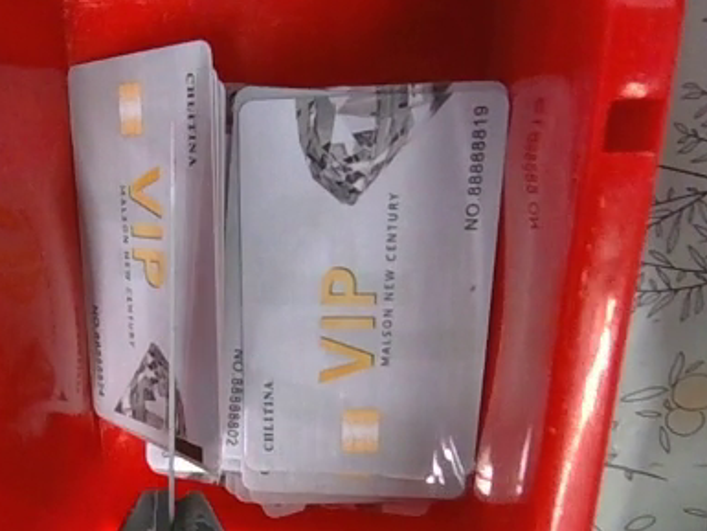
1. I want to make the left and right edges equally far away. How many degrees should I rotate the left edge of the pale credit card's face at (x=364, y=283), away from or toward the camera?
turn it 5° away from the camera
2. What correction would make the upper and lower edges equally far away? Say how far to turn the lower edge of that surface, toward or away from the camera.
turn it 14° toward the camera
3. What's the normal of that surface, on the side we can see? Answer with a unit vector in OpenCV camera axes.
x=0.07, y=0.21, z=-0.97
